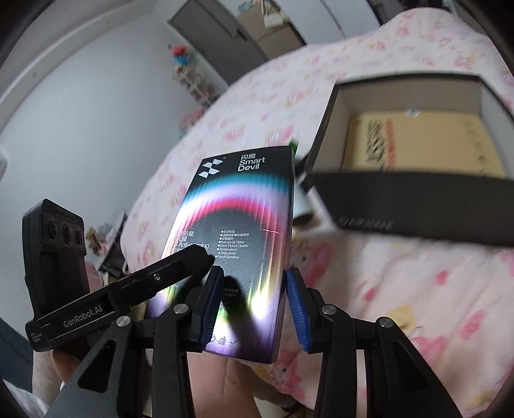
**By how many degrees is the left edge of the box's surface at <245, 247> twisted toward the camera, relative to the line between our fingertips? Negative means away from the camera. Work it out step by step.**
Normal (right, down, forward): [-0.27, -0.55, -0.79]
Line between the fingertips: [1.00, 0.00, 0.02]
Result: -16

